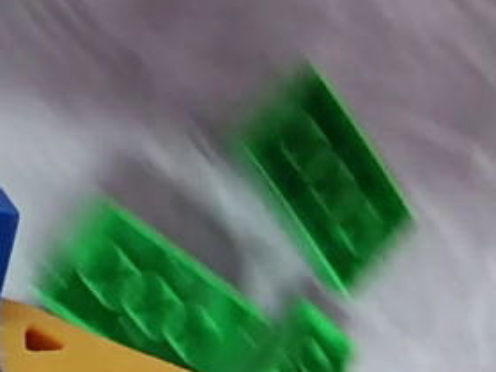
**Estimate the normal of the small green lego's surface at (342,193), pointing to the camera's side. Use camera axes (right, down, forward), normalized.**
[0.33, 0.10, -0.94]

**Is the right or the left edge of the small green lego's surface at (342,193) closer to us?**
the left edge

